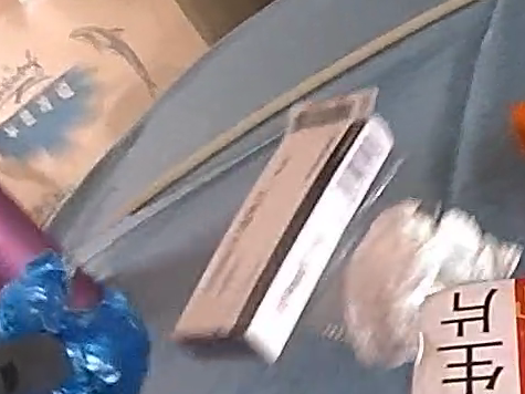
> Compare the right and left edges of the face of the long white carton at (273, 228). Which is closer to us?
The right edge.
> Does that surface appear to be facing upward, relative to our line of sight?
Yes.
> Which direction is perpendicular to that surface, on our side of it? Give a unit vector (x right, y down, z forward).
[-0.59, -0.67, -0.44]
